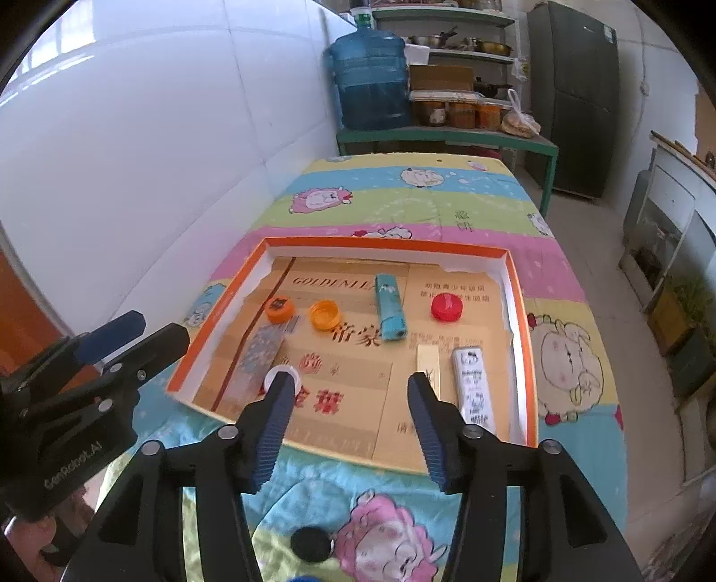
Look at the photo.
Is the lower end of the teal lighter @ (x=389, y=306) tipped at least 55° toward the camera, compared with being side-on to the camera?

no

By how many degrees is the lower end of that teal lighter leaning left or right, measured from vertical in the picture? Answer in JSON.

{"direction": "right", "degrees": 9}

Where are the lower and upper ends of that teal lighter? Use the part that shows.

(x=394, y=340) and (x=384, y=272)

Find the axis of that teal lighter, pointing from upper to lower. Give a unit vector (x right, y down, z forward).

x=0.03, y=0.65, z=-0.76

